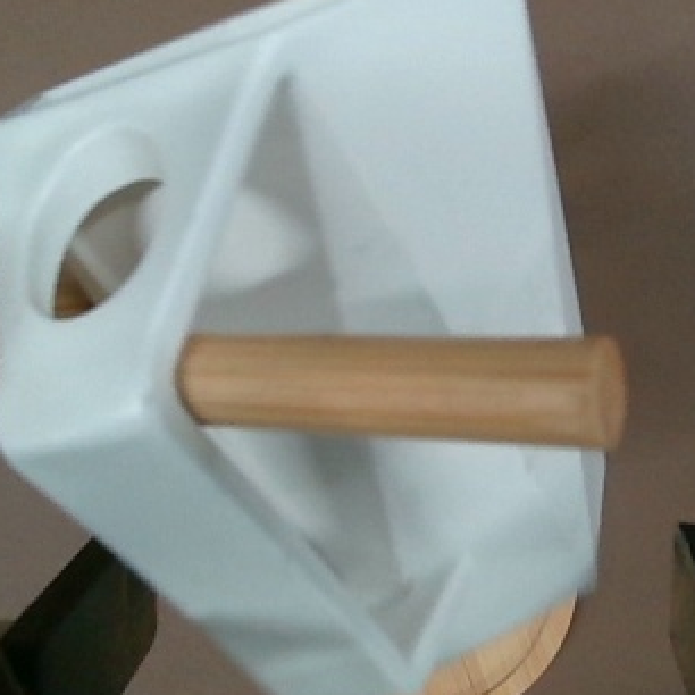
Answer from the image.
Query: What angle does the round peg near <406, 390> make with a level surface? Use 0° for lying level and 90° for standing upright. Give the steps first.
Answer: Ends: right <628, 398>; left <179, 381>
Axis, left to right (right, down, forward): [0.84, 0.02, -0.55]
Up: [-0.17, 0.11, -0.98]
Result: 23°
